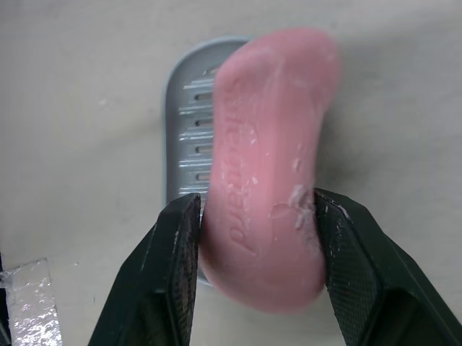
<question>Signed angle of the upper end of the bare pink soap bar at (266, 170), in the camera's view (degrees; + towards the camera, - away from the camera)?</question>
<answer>-7</answer>
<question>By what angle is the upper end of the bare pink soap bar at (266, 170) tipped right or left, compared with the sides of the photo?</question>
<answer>Right by 3°.</answer>
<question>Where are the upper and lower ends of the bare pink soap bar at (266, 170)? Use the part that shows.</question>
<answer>(273, 27) and (258, 310)</answer>
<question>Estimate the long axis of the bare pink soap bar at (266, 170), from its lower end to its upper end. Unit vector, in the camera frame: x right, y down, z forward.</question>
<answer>(0.06, -0.99, 0.08)</answer>
